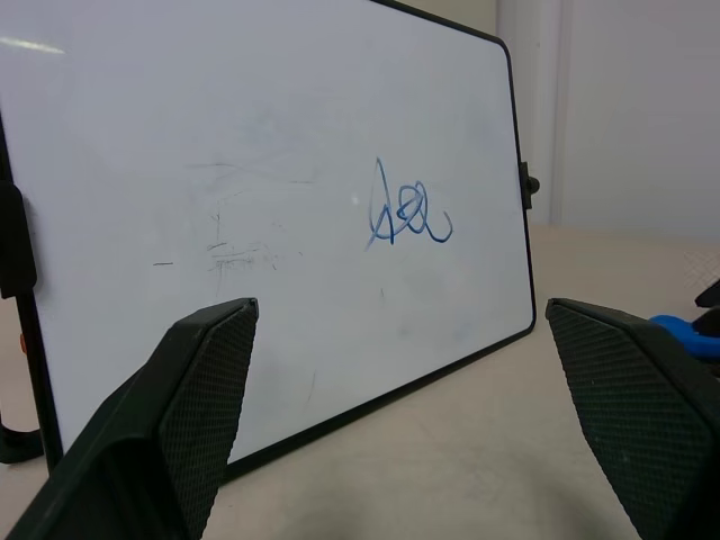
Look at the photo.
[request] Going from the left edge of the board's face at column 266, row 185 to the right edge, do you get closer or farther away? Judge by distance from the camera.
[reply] farther away
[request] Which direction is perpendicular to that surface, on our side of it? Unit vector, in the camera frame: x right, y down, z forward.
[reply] x=0.63, y=0.01, z=-0.78
